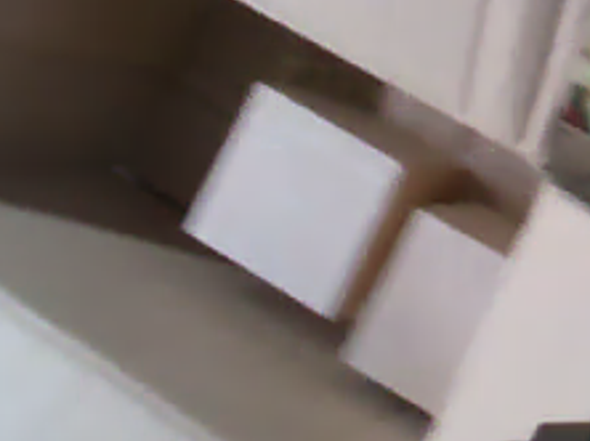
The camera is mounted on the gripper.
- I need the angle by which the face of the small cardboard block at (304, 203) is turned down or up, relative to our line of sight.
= 0 degrees
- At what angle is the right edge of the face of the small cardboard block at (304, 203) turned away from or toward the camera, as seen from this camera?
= toward the camera by 27 degrees
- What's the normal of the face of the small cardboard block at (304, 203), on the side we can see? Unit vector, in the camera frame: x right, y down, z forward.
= x=-0.46, y=0.01, z=-0.89
